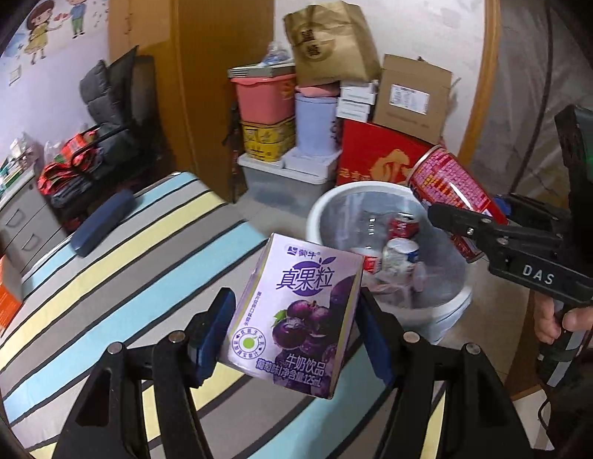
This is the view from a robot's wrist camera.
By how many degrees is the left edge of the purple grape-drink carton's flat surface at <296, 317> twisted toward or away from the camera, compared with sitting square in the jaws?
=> 3 deg away
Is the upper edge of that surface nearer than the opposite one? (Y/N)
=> N
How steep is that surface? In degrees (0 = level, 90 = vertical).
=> 7 deg
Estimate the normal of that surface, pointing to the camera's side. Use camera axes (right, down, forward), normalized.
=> x=-0.02, y=-0.63, z=-0.77
